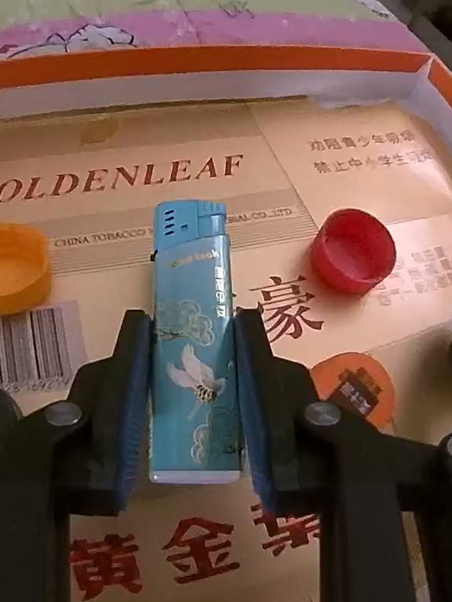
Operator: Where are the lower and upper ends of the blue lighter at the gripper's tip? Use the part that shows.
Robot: [199, 485] and [186, 199]
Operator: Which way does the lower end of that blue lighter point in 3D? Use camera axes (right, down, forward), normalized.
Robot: x=0.08, y=0.92, z=-0.38
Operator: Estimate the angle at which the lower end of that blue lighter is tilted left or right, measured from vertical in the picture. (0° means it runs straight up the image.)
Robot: 3 degrees right.
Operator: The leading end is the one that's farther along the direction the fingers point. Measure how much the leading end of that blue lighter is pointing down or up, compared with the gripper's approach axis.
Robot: 40 degrees up.
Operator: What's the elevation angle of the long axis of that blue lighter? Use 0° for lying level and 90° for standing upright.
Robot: 3 degrees.
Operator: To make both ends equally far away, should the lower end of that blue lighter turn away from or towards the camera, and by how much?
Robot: Turn it 20 degrees away from the camera.
